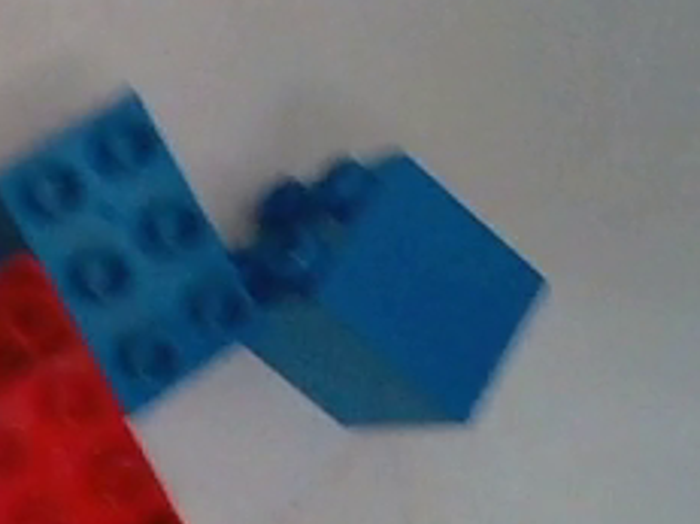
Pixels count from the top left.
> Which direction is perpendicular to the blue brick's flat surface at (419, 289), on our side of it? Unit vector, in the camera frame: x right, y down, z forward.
(0.62, -0.13, -0.78)
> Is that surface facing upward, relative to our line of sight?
Yes.
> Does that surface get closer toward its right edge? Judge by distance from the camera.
No.
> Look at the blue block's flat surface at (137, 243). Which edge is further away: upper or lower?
Upper.
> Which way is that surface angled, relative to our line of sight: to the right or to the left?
Right.
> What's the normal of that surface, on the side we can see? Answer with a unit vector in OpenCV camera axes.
(0.60, -0.12, -0.79)
